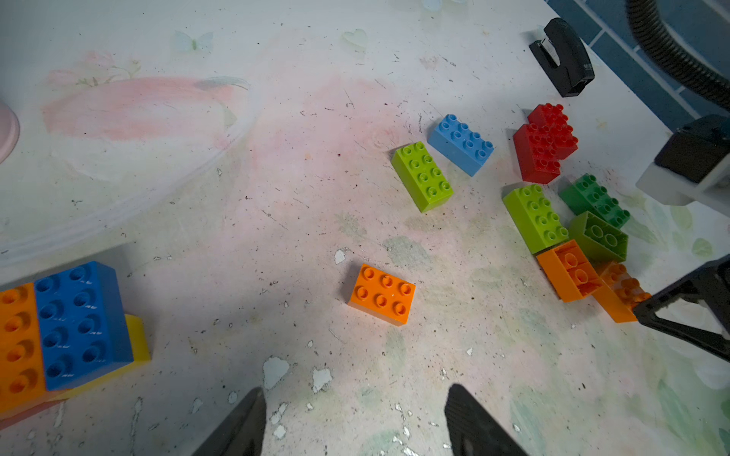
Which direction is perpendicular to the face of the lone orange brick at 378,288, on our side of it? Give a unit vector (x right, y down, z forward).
(0.12, -0.39, -0.91)
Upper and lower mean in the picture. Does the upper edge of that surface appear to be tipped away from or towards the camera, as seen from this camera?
Away from the camera.
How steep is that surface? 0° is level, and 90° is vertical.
4 deg.
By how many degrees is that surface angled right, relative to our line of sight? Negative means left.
10
